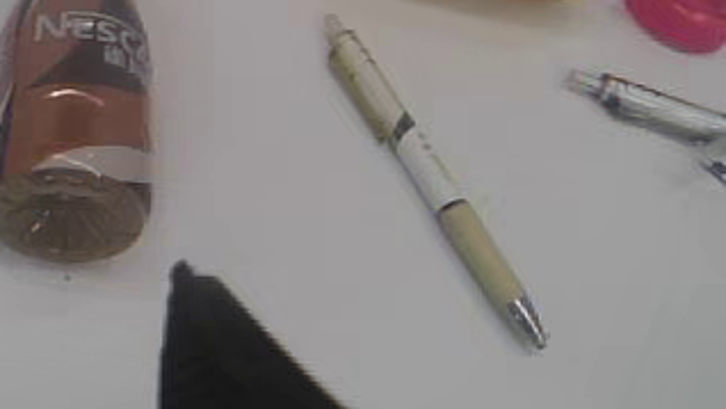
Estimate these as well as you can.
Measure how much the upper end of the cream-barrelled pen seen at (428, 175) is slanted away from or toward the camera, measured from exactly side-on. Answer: away from the camera by 22 degrees
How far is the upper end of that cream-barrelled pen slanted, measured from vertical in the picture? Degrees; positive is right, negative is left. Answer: -34
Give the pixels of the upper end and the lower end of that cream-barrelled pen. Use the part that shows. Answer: (323, 19) and (543, 347)
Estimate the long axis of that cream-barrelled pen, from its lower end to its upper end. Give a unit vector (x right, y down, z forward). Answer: x=-0.46, y=-0.80, z=0.37
